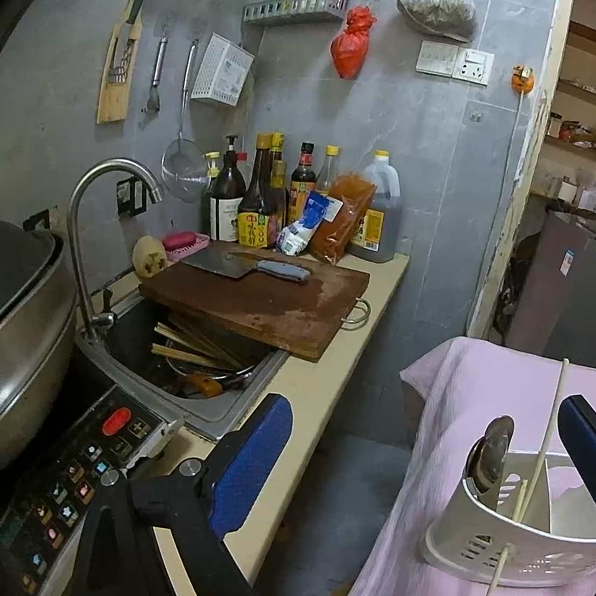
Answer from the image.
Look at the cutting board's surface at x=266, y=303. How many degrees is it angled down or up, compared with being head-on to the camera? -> up by 59°
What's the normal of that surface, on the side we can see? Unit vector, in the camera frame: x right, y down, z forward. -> x=0.01, y=-0.87, z=-0.50
